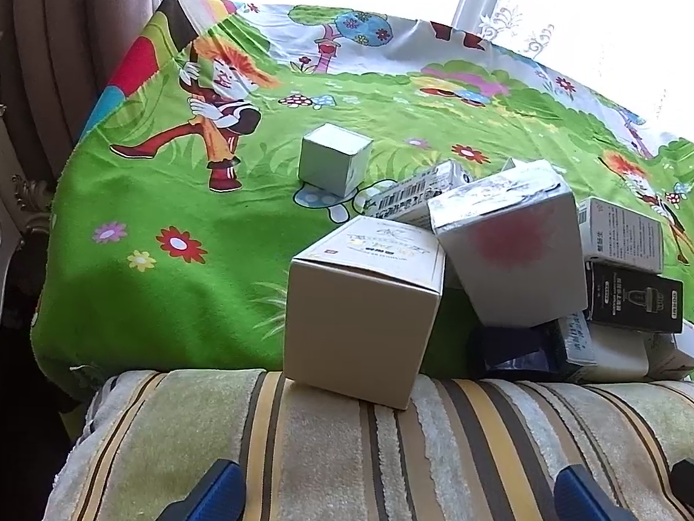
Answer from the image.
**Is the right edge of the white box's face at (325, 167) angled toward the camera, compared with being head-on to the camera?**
Yes.

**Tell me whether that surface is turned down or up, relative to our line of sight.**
Down.

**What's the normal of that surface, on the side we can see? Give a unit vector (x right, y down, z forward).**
(-0.49, 0.60, -0.63)

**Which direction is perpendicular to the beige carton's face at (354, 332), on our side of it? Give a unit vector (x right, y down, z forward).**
(-0.28, 0.29, -0.92)

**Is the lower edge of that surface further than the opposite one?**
Yes.

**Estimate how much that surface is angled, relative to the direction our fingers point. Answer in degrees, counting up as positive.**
-16

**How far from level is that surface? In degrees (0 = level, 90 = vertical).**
63 deg.

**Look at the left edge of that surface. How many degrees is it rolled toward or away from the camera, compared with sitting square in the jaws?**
10 deg away from the camera.

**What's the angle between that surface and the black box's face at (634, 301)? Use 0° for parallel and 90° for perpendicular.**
29 deg.

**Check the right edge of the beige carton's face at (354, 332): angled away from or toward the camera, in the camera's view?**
Toward the camera.

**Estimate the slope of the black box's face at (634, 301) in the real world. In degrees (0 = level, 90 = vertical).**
35 deg.

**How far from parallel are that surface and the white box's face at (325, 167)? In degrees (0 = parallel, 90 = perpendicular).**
55 deg.

